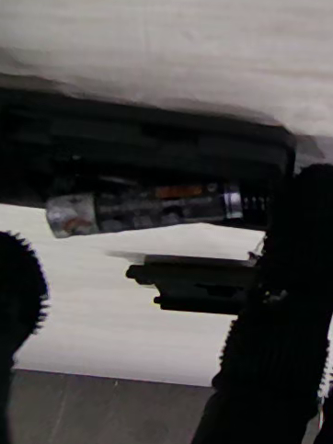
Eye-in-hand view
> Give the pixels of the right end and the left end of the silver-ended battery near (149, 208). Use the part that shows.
(242, 199) and (46, 218)
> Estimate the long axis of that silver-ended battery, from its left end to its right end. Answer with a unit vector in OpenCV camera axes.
[0.96, -0.10, -0.25]
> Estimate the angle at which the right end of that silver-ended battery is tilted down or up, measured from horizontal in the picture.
5 degrees up
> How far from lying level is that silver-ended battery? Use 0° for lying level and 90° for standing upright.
11 degrees
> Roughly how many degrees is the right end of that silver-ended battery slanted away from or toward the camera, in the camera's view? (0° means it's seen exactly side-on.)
17 degrees toward
